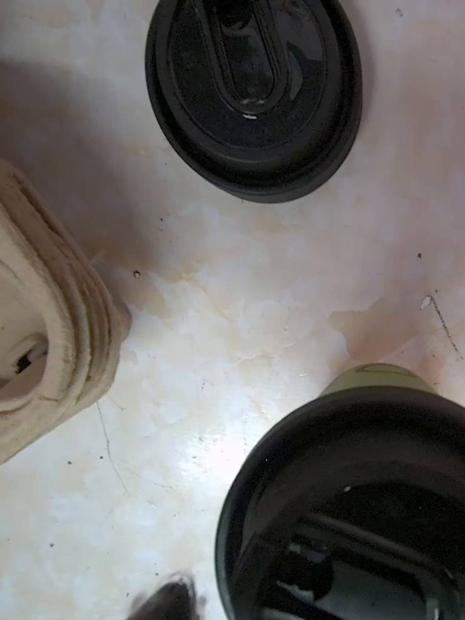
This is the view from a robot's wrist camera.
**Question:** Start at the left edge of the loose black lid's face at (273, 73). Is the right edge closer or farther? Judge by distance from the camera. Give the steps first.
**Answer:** Normal (right, down, forward): [-0.26, 0.07, -0.96]
Result: Closer.

